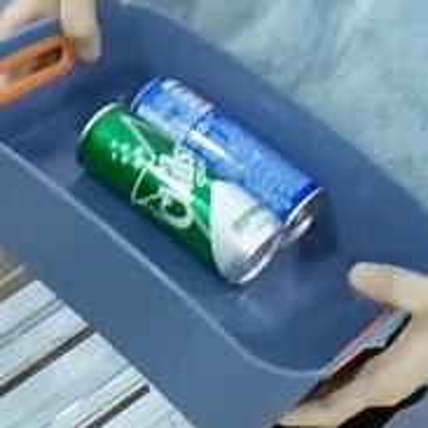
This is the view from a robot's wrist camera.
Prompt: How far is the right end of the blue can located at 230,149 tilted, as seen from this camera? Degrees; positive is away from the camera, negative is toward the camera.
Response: -18

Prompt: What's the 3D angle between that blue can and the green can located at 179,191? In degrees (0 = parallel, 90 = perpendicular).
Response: 1°

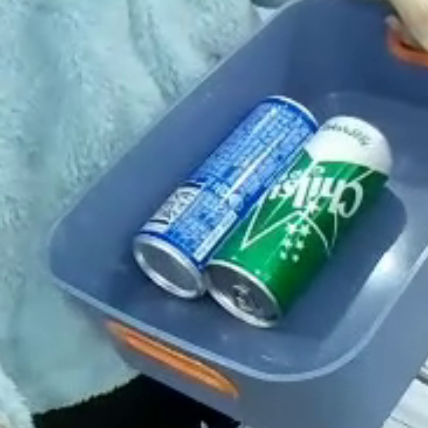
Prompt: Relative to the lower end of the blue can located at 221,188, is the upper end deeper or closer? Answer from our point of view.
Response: Deeper

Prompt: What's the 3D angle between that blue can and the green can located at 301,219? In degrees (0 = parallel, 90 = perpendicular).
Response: 1°

